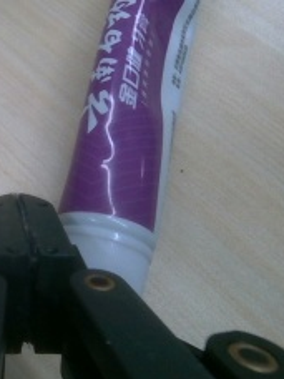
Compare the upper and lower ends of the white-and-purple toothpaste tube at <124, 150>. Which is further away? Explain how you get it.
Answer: Ends: upper <151, 0>; lower <100, 283>
Axis, lower to upper (right, down, forward): [0.13, -0.92, 0.36]
Result: The upper end
